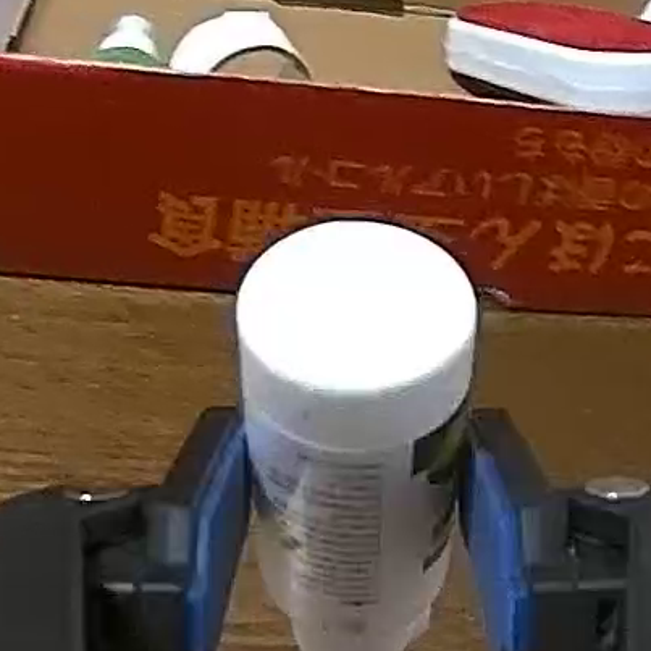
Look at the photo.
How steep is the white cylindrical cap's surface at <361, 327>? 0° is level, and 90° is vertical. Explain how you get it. Normal (right, down, forward): [0.04, -0.58, -0.81]
Up: [0.15, -0.78, -0.61]
Result: 18 degrees
